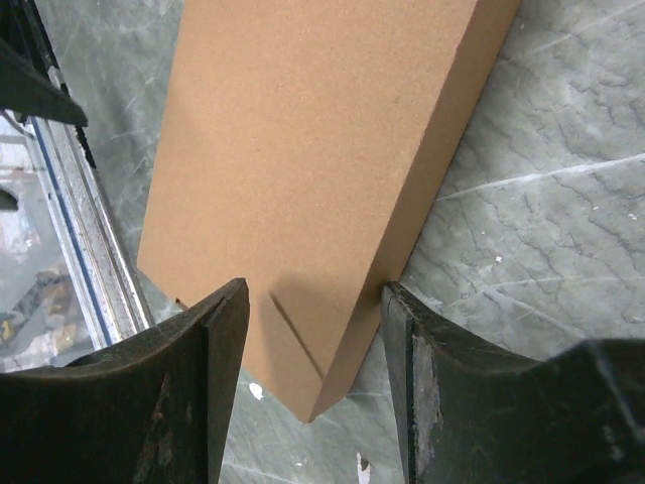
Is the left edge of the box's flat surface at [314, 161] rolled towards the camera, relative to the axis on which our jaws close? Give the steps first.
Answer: Normal (right, down, forward): (-0.60, 0.10, -0.79)
Line between the fingertips: (1.00, 0.01, -0.02)
Result: no
